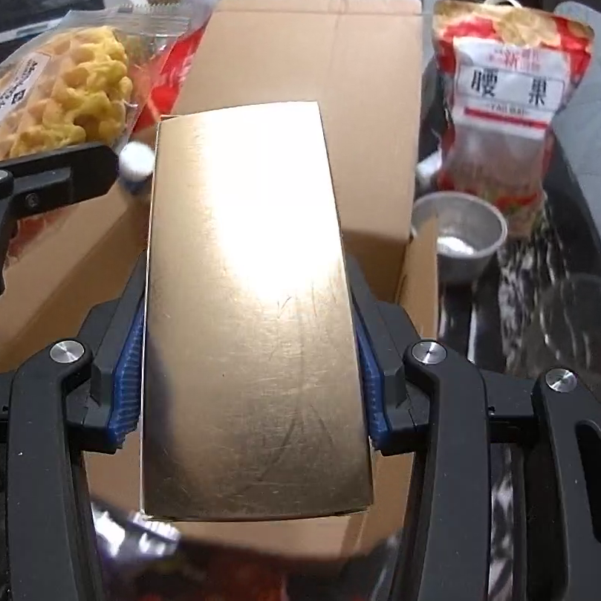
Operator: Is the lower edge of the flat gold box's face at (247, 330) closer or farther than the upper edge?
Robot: closer
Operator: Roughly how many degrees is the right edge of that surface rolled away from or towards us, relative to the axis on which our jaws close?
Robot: 7° towards
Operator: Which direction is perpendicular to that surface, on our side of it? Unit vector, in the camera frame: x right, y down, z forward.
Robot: (-0.02, -0.27, -0.96)
